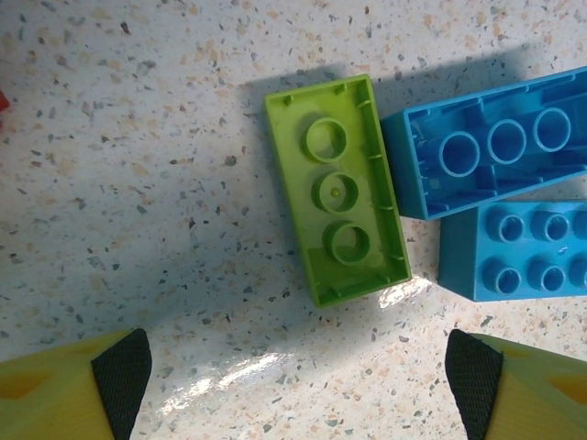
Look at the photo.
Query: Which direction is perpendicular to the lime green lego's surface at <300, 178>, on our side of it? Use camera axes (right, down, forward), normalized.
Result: (0.09, 0.13, -0.99)
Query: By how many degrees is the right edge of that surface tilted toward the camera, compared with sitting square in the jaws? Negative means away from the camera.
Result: -6
